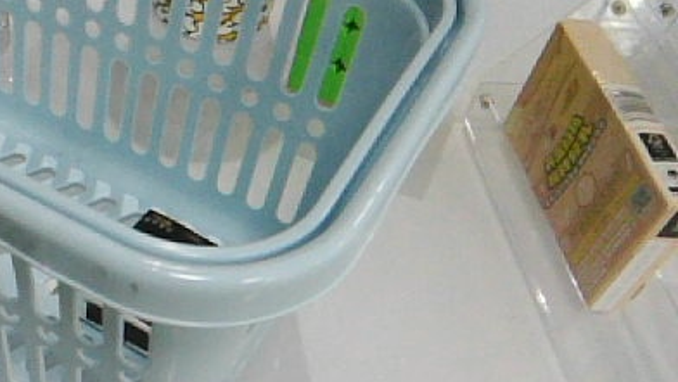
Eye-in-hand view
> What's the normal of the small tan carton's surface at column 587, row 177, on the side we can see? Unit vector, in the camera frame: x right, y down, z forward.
[-0.94, -0.05, -0.34]
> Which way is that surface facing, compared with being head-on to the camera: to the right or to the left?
To the left.
